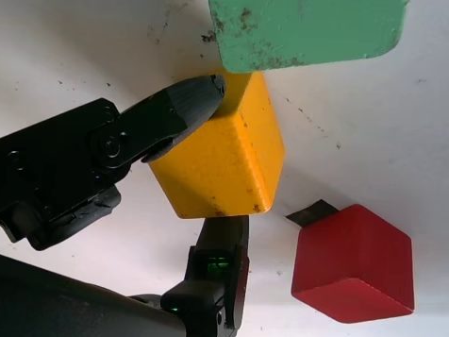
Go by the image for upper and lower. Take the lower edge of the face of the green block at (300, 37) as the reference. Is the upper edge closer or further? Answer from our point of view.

Closer

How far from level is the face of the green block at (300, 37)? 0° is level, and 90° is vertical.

1°

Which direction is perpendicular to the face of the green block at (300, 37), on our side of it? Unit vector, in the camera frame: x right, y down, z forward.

x=-0.22, y=0.72, z=-0.66

